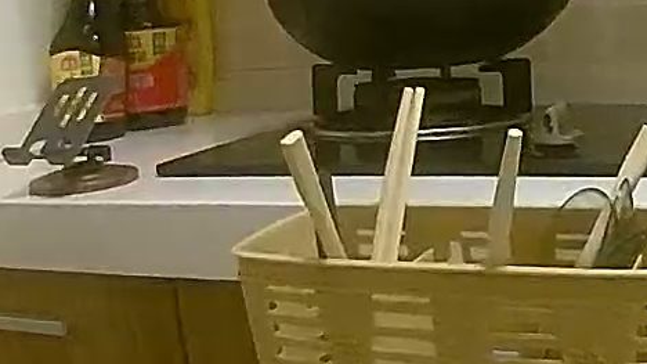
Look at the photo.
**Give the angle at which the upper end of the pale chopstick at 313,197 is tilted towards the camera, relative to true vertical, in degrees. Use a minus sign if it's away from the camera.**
28

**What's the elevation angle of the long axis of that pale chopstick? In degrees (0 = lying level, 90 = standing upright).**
60°

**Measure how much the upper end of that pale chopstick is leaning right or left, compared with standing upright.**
Left by 13°

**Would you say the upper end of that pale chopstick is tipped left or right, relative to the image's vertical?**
Left

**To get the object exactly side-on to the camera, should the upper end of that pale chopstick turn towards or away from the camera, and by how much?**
Turn it away from the camera by 39°

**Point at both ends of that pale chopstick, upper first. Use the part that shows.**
289,131 and 338,262

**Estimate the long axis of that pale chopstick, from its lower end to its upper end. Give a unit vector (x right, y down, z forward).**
x=-0.28, y=-0.74, z=-0.61

